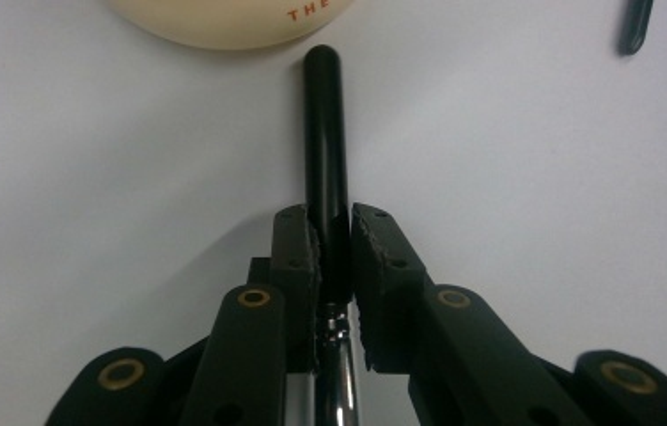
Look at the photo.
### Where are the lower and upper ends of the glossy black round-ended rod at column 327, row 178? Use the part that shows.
column 335, row 303 and column 319, row 46

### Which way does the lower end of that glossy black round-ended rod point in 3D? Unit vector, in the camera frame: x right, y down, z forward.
[0.07, 0.99, -0.13]

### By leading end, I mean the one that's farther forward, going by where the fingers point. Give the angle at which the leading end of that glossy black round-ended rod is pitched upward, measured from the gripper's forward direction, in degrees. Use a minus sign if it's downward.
65

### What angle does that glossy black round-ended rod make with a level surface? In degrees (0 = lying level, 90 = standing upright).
2 degrees

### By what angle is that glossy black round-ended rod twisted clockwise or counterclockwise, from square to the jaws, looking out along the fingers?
CCW by 3 degrees

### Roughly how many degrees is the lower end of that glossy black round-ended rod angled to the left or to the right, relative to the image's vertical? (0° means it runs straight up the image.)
Right by 4 degrees

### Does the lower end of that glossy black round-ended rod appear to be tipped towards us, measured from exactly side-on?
Yes

